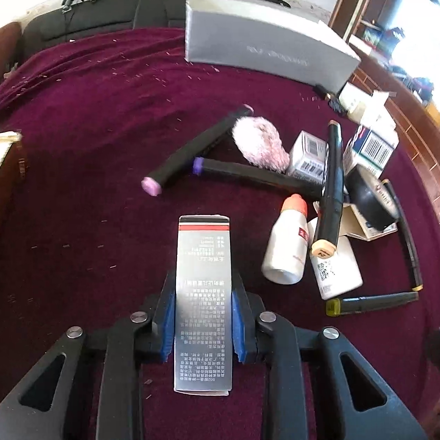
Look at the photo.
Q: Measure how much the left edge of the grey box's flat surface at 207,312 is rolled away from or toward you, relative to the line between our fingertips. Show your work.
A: Normal (right, down, forward): (0.05, -0.45, -0.89)
Line between the fingertips: (0.99, 0.01, 0.11)
Result: 3° away from me.
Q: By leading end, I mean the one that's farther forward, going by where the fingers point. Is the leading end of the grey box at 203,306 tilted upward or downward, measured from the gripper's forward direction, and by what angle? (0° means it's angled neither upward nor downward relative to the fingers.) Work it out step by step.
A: Ends: upper 203,215; lower 201,395
Axis, lower to upper (right, down, forward): (-0.03, -0.89, 0.45)
Fingers: (-0.10, -0.25, 0.96)
Result: 49° upward.
